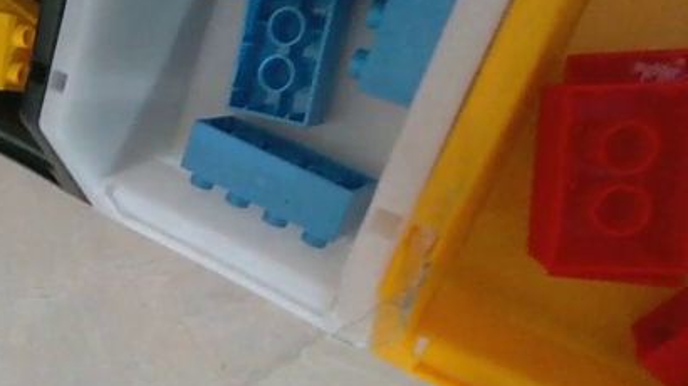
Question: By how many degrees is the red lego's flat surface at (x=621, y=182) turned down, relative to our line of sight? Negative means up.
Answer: 7

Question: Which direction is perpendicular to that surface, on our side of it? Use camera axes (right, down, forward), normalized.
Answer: x=0.01, y=0.12, z=-0.99

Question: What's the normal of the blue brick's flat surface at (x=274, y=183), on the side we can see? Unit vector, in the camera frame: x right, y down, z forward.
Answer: x=-0.28, y=0.14, z=-0.95

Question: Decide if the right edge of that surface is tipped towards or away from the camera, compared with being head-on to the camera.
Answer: Towards.

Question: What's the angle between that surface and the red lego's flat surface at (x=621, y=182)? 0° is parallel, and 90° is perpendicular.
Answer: 17°.

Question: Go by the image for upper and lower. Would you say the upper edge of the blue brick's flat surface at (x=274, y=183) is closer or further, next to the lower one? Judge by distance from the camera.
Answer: Closer.

